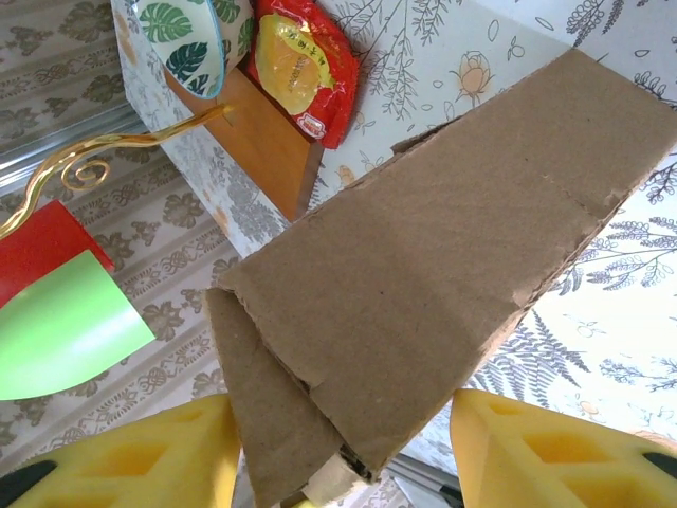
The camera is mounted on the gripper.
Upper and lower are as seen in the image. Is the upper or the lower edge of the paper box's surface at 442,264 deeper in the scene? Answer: upper
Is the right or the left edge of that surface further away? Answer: right
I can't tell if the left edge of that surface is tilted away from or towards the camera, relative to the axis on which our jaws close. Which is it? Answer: towards
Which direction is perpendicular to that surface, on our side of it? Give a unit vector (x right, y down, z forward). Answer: [0.13, -0.45, -0.88]
